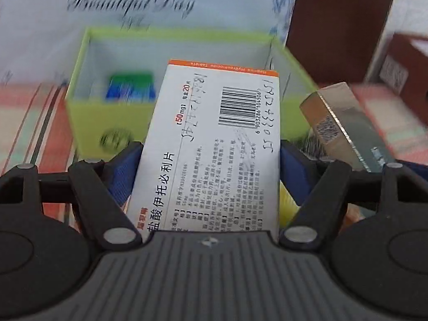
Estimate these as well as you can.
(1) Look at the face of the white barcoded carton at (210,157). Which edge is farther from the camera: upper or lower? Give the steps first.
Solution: Normal (right, down, forward): [0.05, -0.39, -0.92]
Result: The upper edge.
